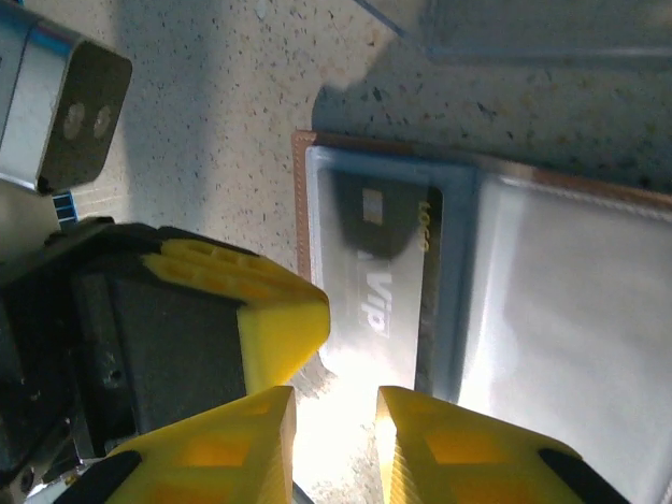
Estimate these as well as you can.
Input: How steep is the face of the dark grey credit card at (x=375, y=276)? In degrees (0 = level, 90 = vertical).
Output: 1°
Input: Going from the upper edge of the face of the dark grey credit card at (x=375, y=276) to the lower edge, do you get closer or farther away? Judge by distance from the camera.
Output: farther away
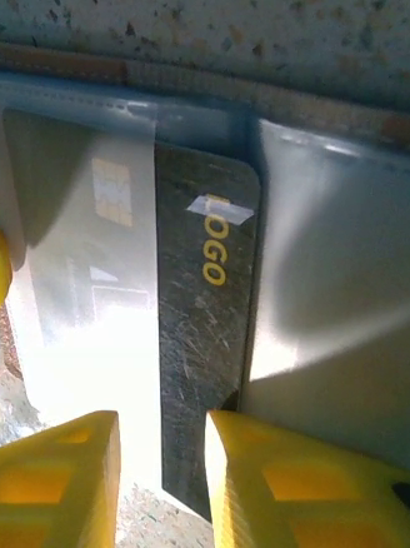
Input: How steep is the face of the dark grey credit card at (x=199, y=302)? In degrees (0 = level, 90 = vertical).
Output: 6°
